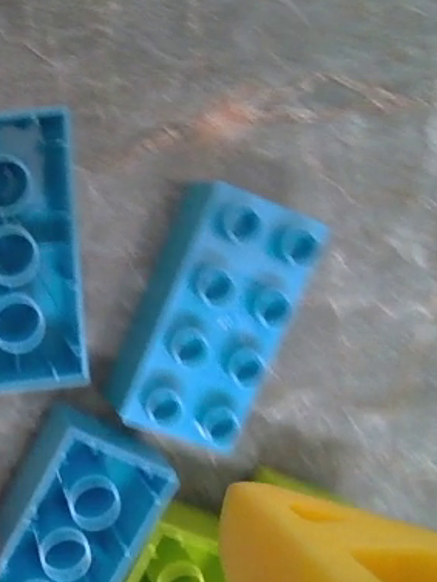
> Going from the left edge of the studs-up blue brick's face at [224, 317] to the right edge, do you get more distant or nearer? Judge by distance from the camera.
More distant
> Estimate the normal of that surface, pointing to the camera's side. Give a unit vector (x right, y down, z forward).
x=0.42, y=0.18, z=-0.89
